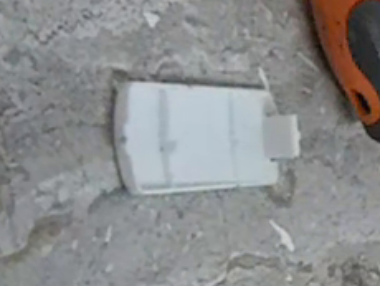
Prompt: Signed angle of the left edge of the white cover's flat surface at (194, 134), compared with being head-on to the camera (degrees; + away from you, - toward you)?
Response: -53

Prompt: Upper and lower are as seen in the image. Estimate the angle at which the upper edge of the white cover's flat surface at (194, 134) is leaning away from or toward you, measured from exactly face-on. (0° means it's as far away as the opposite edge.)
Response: Away from me by 4°

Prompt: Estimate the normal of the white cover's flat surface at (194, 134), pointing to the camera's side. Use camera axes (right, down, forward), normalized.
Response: [0.80, -0.04, -0.60]

